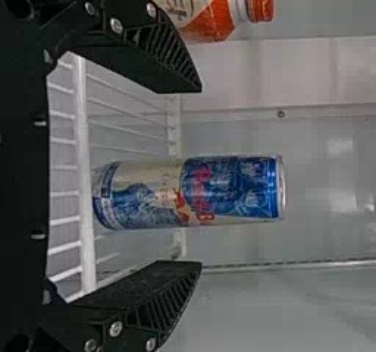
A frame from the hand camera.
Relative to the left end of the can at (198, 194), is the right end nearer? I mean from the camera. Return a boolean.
true

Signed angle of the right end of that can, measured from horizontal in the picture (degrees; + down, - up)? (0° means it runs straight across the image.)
-5

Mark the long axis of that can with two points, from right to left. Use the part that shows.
(284, 187) and (94, 202)

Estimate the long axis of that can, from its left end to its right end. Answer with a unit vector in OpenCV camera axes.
(0.93, -0.08, -0.37)

